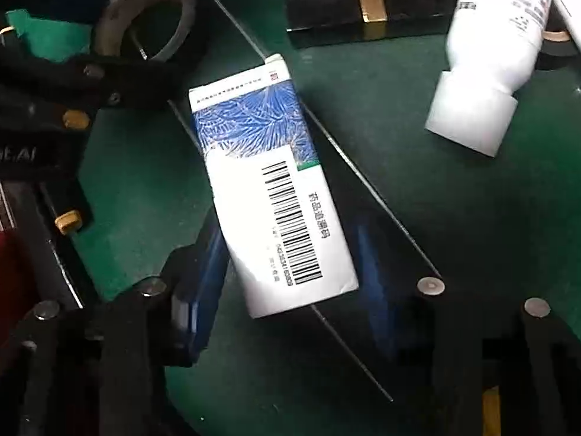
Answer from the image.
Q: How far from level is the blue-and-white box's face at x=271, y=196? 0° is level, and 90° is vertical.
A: 2°
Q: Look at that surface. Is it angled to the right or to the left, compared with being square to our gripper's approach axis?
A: Left
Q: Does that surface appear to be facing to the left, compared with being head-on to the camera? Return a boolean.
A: True
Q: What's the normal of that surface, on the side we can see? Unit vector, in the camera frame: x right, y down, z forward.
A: [-0.13, -0.01, -0.99]
